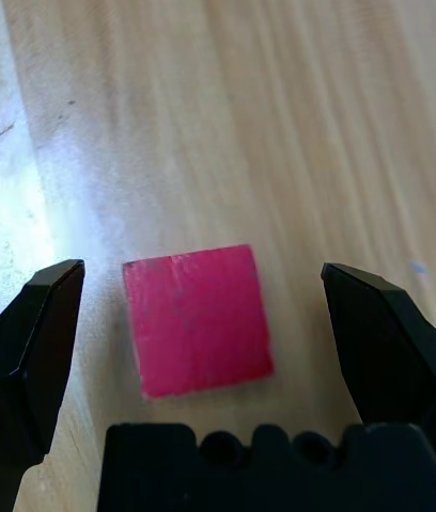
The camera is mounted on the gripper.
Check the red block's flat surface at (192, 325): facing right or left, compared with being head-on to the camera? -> Right.
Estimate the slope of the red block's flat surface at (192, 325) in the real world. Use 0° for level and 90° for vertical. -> 3 deg.
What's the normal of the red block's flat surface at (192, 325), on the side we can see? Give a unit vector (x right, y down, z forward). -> [0.21, -0.11, -0.97]
